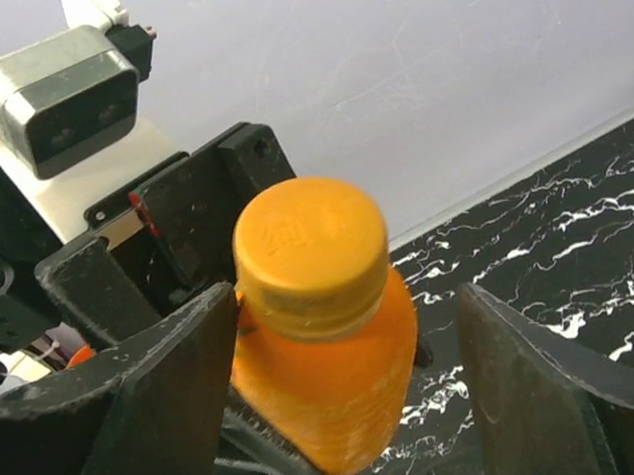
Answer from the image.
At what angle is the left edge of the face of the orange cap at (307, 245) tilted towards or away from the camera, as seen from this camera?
7° away.
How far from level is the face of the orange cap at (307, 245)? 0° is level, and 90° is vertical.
22°.
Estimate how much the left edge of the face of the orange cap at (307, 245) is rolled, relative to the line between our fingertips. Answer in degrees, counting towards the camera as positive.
-1
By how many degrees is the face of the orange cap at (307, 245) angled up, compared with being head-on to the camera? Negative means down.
35
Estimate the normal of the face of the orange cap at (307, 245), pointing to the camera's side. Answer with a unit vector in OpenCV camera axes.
(-0.08, -0.59, -0.81)
